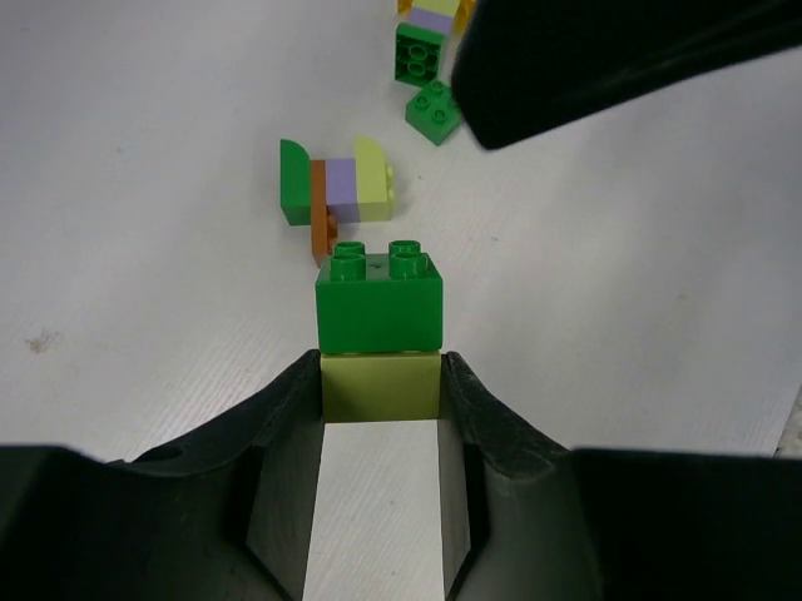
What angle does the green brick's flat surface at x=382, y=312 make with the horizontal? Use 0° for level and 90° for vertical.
30 degrees
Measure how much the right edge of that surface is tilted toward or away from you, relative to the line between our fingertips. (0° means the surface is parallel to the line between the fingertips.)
Away by 2 degrees
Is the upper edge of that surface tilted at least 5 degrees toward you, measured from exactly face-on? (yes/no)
Yes
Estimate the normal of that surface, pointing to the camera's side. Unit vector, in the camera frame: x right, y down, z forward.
(0.03, 0.29, -0.96)
